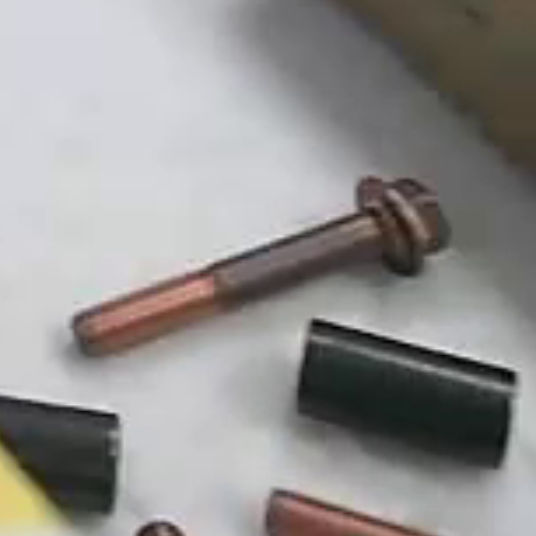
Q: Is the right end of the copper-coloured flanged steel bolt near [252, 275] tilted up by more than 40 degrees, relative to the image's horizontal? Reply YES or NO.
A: NO
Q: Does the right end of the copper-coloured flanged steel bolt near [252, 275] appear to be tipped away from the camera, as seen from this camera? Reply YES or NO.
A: YES
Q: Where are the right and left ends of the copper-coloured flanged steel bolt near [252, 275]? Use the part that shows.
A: [440, 208] and [75, 338]
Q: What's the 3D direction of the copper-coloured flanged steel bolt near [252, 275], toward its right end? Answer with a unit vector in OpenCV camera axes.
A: (0.87, -0.38, 0.31)
